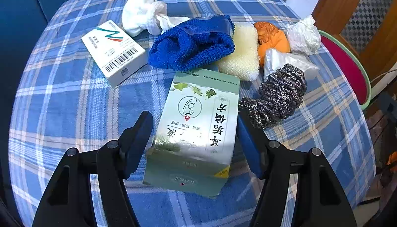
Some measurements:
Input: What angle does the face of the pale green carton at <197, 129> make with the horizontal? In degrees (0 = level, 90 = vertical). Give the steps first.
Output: Normal (right, down, forward): x=0.08, y=-0.33, z=-0.94
Up: x=0.09, y=-0.35, z=-0.93
Result: 1°
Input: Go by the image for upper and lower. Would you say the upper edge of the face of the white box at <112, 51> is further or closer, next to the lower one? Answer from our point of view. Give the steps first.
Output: Normal (right, down, forward): x=0.11, y=-0.34, z=-0.93
Result: further
